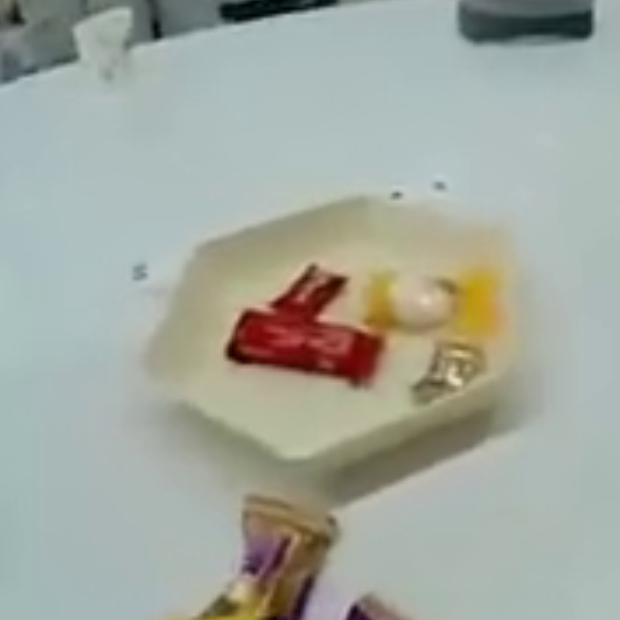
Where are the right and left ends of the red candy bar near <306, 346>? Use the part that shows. <382, 360> and <230, 331>
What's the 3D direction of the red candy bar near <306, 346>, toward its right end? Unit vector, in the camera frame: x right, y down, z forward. x=0.92, y=0.15, z=-0.35
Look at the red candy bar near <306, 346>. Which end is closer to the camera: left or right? the right end
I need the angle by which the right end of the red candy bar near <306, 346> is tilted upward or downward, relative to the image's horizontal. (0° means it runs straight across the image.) downward by 11 degrees
